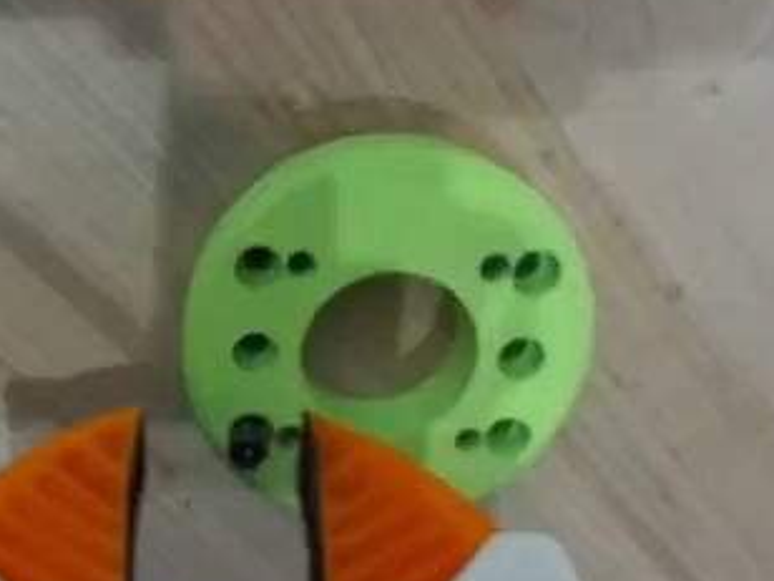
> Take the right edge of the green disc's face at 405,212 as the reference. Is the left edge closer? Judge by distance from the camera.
Yep
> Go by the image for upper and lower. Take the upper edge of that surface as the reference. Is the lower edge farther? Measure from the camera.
Yep
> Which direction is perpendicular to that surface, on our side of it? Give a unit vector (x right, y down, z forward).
[0.17, 0.34, -0.93]
